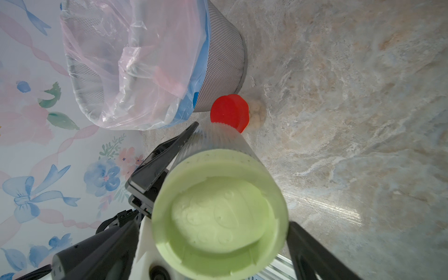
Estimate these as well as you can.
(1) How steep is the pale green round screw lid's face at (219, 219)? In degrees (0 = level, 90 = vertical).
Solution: 38 deg
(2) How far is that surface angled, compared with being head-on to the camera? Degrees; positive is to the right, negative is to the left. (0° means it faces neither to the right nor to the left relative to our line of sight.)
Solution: 3
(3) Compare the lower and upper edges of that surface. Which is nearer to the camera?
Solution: the upper edge
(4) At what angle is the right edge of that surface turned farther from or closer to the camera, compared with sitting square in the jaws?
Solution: 1 deg farther from the camera
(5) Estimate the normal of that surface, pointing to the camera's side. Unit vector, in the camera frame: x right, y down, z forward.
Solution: x=0.07, y=0.25, z=-0.96
